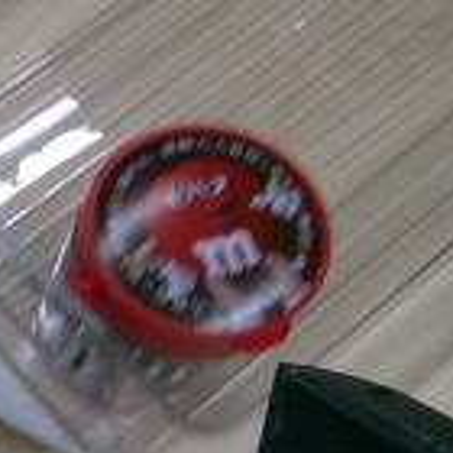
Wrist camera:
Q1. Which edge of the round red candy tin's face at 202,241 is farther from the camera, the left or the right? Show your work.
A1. Normal (right, down, forward): [0.27, -0.50, -0.82]
Result: Right.

